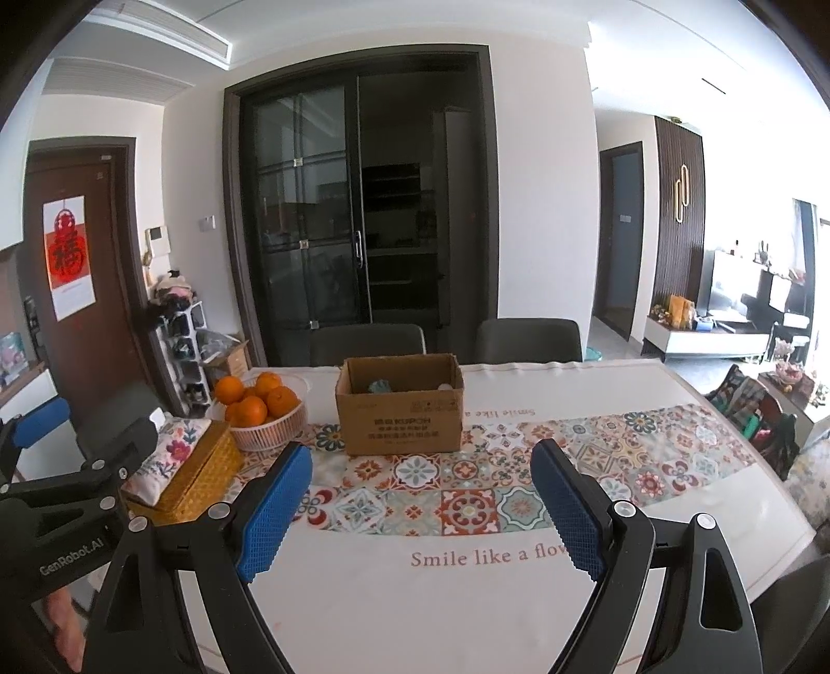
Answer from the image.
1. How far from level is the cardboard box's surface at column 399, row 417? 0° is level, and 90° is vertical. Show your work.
Normal (right, down, forward): (0.02, 0.38, -0.92)
Up: (-0.06, -0.93, -0.35)
Result: 88 degrees
